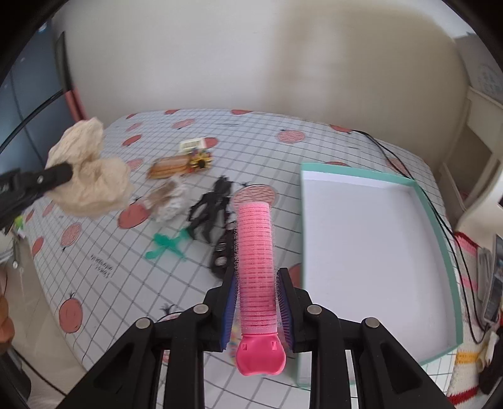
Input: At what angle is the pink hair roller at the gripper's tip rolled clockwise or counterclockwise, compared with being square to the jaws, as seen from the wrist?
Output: Counterclockwise by 3°.
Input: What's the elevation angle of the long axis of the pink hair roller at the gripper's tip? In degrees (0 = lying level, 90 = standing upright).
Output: 14°.
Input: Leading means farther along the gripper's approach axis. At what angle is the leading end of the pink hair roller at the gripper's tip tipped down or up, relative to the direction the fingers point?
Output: Up by 51°.
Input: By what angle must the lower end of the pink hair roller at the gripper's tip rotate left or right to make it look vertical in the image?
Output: Turn it left by 3°.
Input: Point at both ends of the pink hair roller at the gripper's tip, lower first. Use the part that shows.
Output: 262,376 and 252,186
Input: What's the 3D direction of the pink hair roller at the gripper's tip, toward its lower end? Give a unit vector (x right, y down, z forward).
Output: (0.04, 0.87, -0.48)
